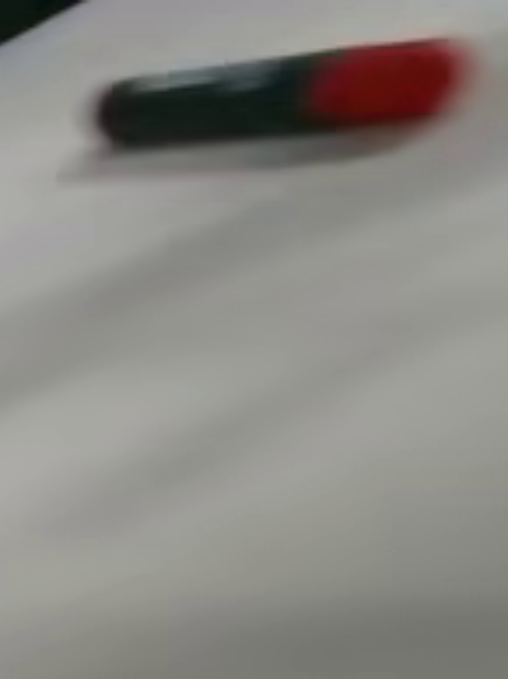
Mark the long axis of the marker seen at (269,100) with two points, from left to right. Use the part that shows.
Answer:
(95,121) and (465,75)
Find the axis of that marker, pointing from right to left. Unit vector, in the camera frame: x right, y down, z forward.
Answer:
(-0.69, -0.11, 0.72)
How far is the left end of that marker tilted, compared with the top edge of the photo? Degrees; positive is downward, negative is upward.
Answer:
7
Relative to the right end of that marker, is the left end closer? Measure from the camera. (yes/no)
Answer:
no
